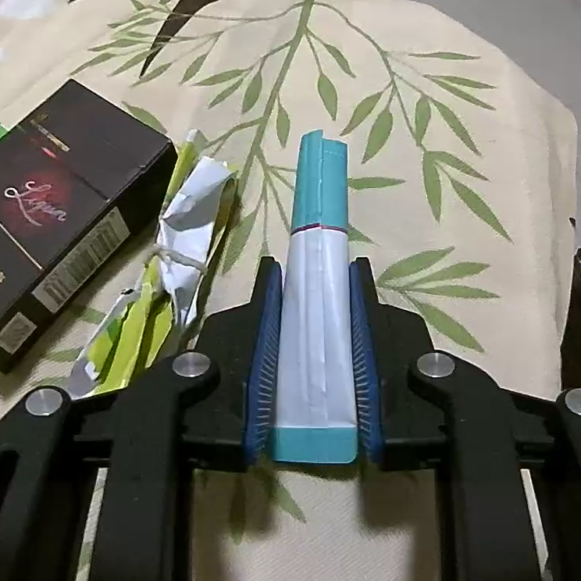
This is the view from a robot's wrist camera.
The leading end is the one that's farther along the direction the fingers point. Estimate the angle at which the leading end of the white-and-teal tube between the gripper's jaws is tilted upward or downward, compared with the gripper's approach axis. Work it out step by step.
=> Ends: upper (320, 131); lower (314, 463)
Axis, lower to upper (right, down, forward): [0.05, -0.89, 0.46]
Fingers: [0.05, -0.51, 0.86]
Result: Up by 31°
